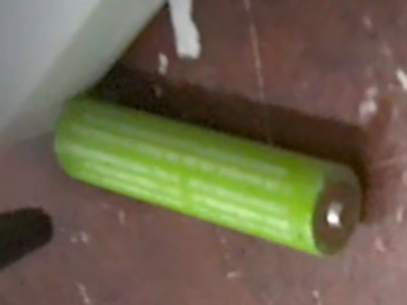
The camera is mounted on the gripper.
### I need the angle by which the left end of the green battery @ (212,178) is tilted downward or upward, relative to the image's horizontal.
Up by 16°

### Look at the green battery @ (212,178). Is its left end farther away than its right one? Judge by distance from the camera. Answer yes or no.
Yes

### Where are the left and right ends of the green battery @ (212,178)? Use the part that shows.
(55,132) and (358,221)

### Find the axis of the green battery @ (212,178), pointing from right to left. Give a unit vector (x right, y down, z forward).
x=-0.73, y=-0.18, z=0.66

